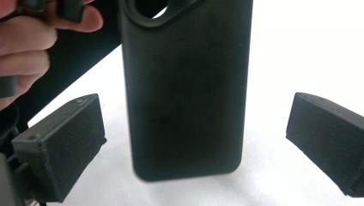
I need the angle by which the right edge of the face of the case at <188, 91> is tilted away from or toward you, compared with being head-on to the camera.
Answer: away from me by 6 degrees
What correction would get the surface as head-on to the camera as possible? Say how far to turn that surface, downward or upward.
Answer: turn it upward by 10 degrees
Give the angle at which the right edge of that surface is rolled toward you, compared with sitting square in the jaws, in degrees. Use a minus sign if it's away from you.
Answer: -4
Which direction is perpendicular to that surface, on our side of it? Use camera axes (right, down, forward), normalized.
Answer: x=0.07, y=0.23, z=-0.97
